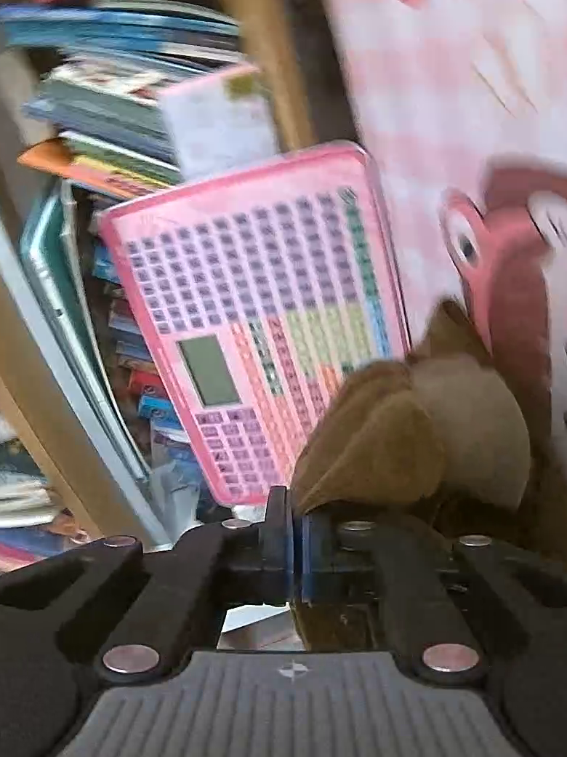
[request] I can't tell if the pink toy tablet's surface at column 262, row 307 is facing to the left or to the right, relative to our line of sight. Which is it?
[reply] left
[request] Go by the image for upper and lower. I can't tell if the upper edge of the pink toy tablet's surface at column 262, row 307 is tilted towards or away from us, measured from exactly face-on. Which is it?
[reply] towards
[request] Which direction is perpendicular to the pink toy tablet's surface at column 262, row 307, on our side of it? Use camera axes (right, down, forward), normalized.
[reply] x=-0.21, y=0.54, z=-0.81
